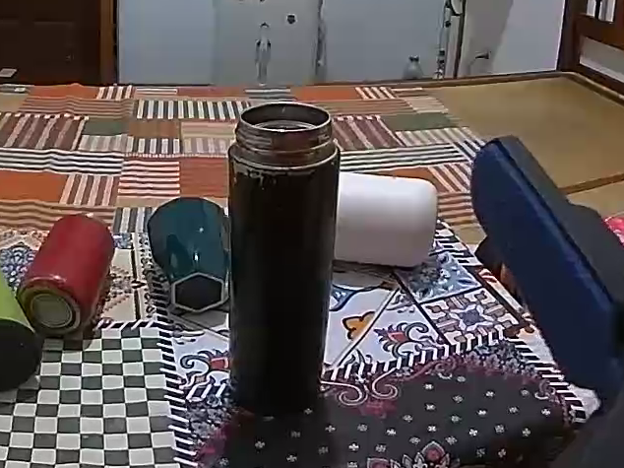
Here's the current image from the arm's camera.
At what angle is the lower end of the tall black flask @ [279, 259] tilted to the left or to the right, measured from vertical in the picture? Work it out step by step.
Ends: lower [272, 414]; upper [282, 102]
Result: Left by 2°
